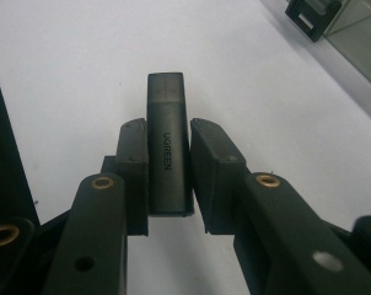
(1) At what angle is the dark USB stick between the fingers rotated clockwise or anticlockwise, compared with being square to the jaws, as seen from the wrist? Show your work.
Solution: Ends: upper x=161, y=73; lower x=173, y=215
Axis, lower to upper (right, down, forward): [-0.10, -0.90, 0.43]
Fingers: [-0.13, -0.31, 0.94]
Result: 4 deg anticlockwise
